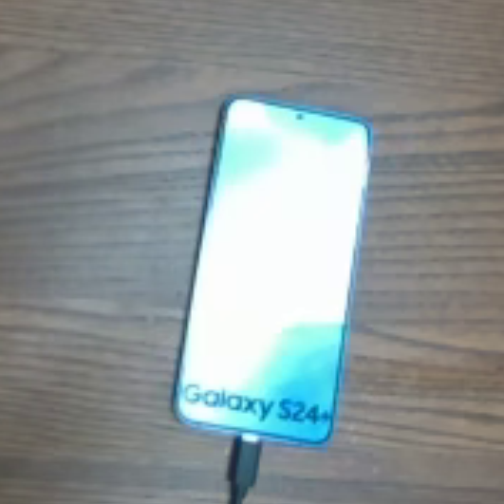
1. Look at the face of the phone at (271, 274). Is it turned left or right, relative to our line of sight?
Right
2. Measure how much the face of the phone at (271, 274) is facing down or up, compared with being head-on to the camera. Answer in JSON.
{"direction": "up", "degrees": 3}
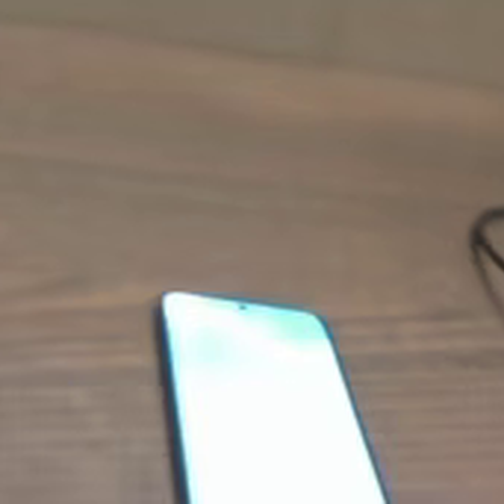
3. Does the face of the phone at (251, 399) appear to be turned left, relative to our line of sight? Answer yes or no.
No
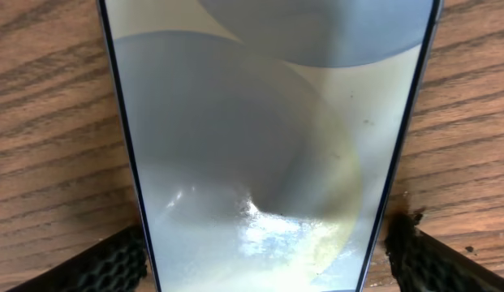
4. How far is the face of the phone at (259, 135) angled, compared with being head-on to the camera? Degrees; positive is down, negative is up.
22
